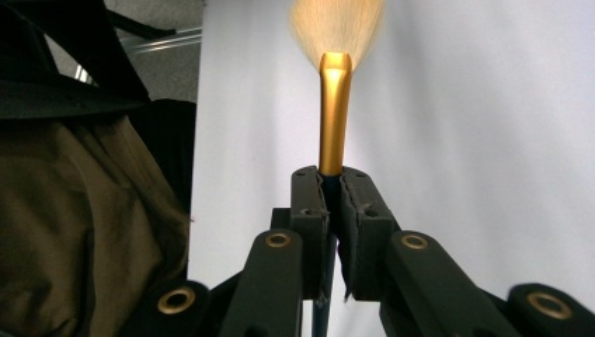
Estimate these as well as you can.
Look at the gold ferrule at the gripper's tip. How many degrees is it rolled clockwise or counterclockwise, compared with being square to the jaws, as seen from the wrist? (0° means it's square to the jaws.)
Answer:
1 degree clockwise
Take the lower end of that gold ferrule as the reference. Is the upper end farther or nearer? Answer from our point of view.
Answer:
nearer
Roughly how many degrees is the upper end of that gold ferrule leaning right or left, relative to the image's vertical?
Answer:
4 degrees right
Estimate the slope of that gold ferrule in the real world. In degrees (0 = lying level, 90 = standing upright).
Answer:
45 degrees
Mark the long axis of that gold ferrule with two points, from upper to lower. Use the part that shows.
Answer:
(338, 52) and (329, 175)
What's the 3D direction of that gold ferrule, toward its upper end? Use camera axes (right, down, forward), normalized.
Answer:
(0.02, -0.92, -0.40)
